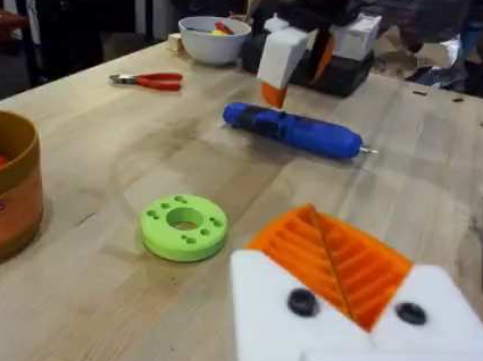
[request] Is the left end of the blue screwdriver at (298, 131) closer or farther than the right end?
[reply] Farther.
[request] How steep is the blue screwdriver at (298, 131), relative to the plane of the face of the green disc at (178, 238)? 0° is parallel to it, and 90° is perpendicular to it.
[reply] 1 degree.
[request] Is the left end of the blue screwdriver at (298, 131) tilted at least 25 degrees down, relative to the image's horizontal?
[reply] No.
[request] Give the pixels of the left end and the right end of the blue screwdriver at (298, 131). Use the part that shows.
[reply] (224, 109) and (375, 154)
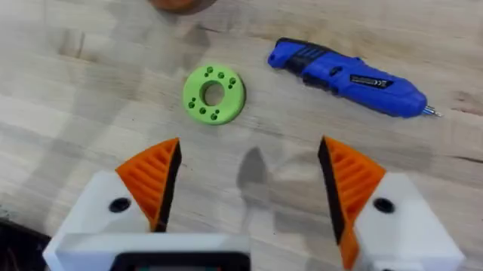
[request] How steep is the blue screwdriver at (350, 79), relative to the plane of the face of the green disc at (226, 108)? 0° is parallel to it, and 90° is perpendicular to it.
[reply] 3 degrees.
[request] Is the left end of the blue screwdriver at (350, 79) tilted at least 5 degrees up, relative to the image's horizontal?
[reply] Yes.
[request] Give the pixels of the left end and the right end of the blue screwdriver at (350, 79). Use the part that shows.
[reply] (272, 47) and (441, 116)
